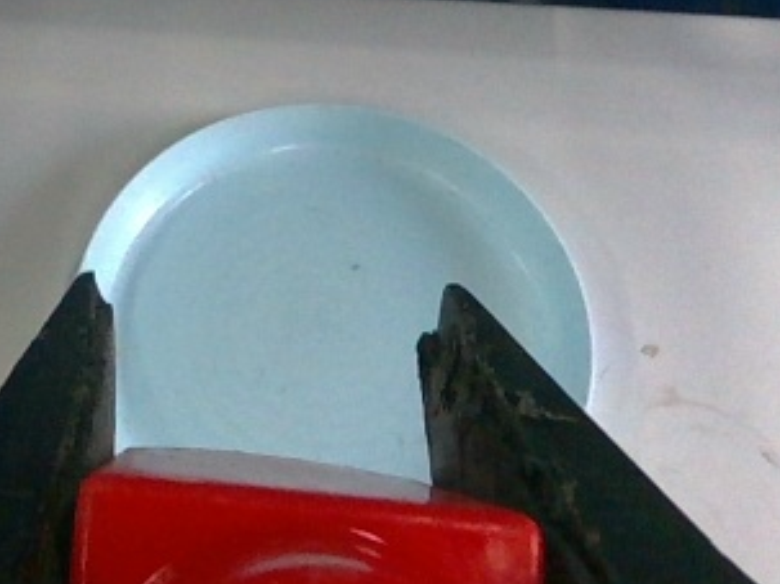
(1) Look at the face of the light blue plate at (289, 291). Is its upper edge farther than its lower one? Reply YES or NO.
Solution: YES
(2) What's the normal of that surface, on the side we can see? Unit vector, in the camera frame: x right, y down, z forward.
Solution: [0.12, -0.48, -0.87]
